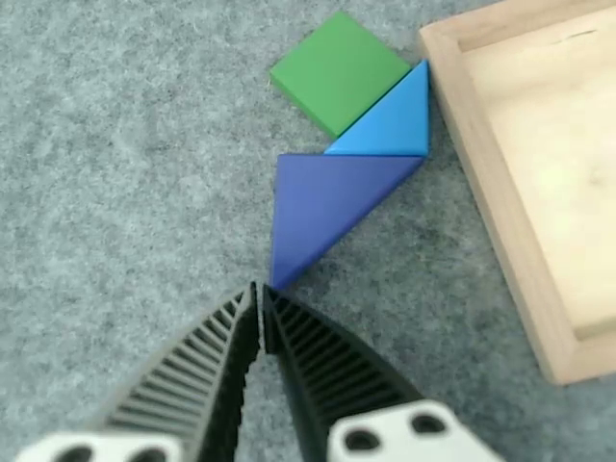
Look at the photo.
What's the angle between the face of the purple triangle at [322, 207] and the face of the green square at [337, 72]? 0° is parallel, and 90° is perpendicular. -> 2°.
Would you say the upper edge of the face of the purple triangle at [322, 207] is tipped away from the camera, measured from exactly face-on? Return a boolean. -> True
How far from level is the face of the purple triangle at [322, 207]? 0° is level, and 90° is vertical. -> 3°.
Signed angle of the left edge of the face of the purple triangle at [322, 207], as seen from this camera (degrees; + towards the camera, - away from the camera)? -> -3
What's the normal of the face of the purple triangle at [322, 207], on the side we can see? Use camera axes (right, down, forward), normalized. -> (-0.08, -0.20, -0.98)
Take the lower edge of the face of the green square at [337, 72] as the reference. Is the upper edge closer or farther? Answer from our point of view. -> Farther.
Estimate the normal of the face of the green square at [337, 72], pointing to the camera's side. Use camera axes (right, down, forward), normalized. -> (-0.10, -0.22, -0.97)
